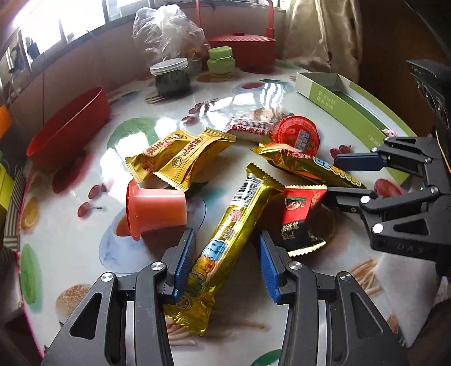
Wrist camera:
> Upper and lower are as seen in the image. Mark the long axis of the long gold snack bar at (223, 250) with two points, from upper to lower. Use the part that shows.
(263, 168) and (179, 329)
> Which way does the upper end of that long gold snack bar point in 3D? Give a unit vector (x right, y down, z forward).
[0.45, -0.78, 0.43]
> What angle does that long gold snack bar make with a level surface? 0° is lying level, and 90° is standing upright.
5°.
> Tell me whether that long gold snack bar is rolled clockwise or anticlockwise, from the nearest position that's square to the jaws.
Clockwise.
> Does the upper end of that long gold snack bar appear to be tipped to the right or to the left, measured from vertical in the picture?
Right.
